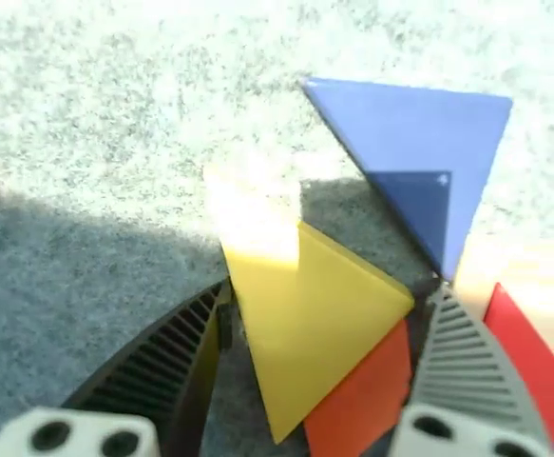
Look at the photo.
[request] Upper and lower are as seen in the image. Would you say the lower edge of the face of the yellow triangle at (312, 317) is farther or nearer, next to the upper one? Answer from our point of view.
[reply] farther
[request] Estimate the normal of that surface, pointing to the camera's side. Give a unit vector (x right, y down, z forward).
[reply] x=-0.04, y=0.32, z=-0.95
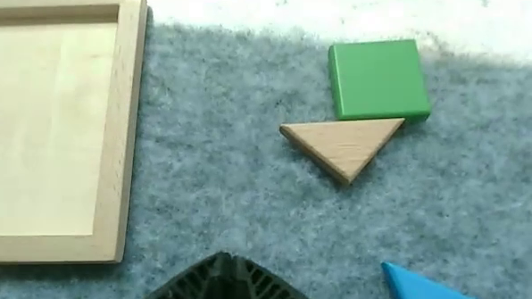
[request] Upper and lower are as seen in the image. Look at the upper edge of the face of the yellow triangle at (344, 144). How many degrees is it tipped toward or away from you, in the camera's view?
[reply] 24 degrees away from me
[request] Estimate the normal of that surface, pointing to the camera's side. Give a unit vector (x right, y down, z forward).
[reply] x=0.01, y=-0.38, z=-0.92
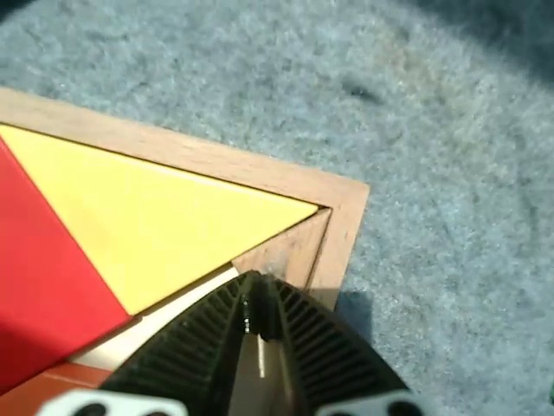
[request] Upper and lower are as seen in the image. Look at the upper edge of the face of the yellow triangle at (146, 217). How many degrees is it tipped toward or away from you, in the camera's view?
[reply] 12 degrees toward me
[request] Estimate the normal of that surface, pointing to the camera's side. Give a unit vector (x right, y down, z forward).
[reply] x=-0.02, y=0.18, z=-0.98
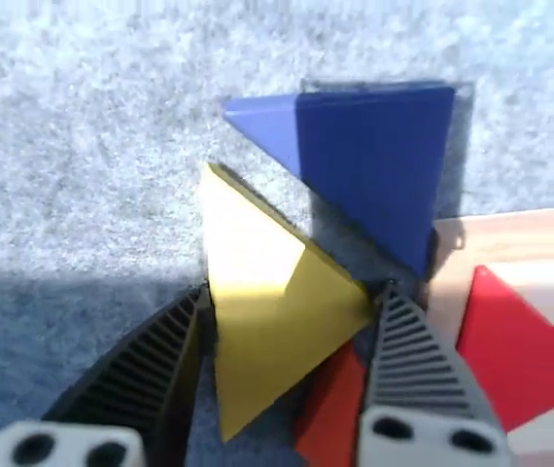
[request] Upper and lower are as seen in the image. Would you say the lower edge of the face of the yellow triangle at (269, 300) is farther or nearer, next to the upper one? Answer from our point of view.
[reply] farther
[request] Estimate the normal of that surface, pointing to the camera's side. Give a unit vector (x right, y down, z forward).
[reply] x=0.07, y=0.50, z=-0.87
